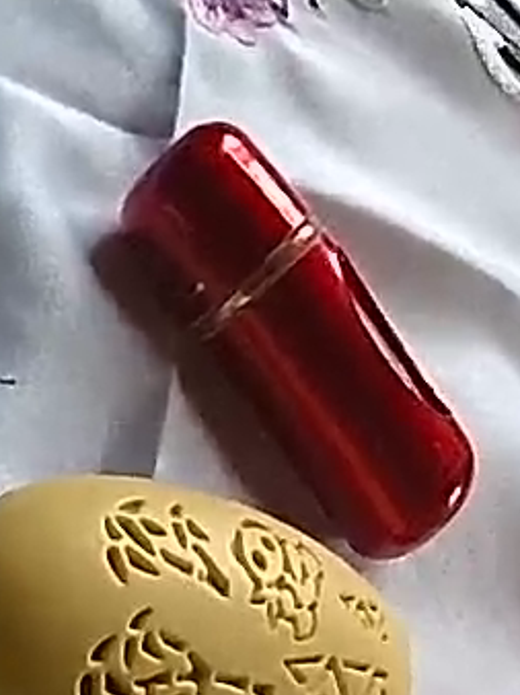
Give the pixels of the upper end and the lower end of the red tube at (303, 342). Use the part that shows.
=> (161, 155) and (431, 537)
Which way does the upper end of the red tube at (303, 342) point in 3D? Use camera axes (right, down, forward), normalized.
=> x=-0.62, y=-0.78, z=-0.11
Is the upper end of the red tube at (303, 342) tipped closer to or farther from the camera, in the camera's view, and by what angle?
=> 8 deg closer to the camera
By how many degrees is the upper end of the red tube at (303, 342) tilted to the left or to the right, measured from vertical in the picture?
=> 35 deg to the left
